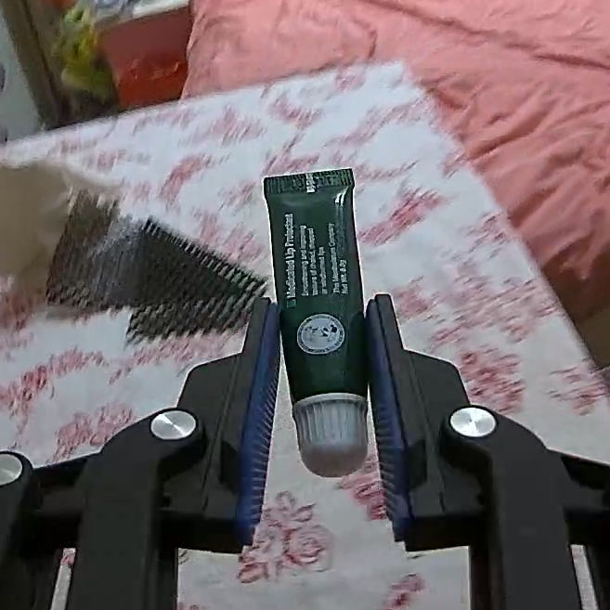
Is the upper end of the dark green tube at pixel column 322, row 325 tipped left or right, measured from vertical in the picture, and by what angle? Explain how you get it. Ends: upper column 306, row 172; lower column 338, row 476
Result: 6 deg left
